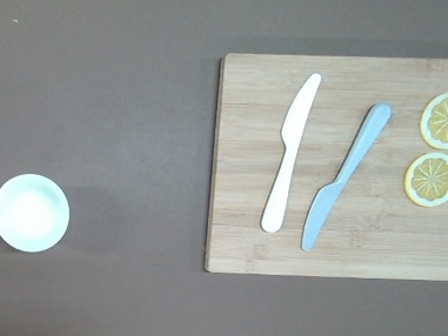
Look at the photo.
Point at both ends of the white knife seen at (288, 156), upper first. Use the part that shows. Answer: (308, 72) and (270, 232)
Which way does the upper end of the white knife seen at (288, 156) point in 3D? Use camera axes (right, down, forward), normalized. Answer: [0.18, -0.98, 0.12]
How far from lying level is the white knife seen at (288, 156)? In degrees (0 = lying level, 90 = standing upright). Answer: 0°
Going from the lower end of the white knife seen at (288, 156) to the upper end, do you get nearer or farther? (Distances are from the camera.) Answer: farther
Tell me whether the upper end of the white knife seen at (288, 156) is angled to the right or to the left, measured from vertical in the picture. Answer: right
